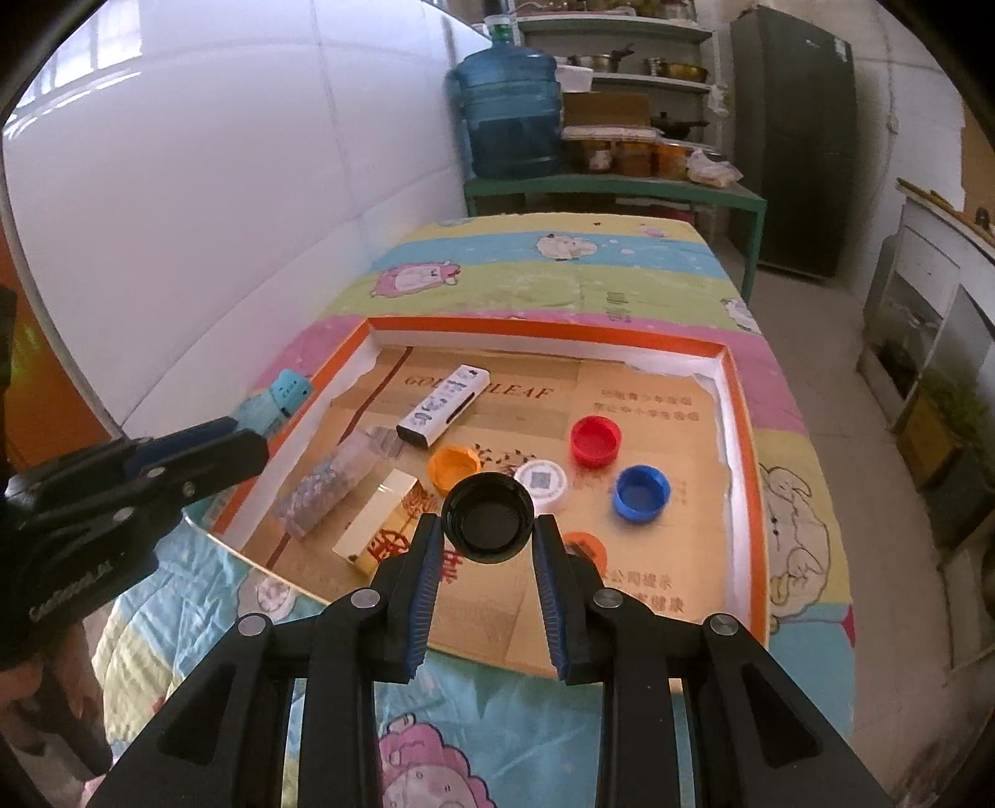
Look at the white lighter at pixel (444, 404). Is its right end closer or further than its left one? Further.
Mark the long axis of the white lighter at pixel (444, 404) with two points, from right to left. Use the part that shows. (483, 366) and (405, 443)
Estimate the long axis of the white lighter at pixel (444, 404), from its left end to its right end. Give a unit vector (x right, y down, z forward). x=0.50, y=-0.57, z=0.65
